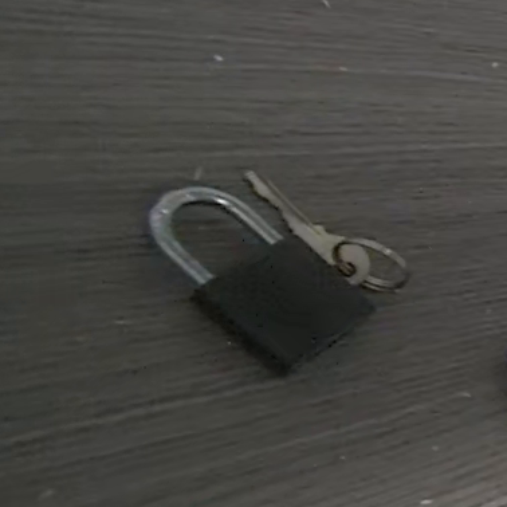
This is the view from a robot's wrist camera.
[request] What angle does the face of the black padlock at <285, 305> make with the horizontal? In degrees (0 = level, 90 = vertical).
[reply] 2°
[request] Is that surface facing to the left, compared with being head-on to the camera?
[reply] No
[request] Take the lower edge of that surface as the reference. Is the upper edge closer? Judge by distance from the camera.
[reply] No
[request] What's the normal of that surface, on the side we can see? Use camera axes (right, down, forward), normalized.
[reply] (0.29, -0.43, -0.85)
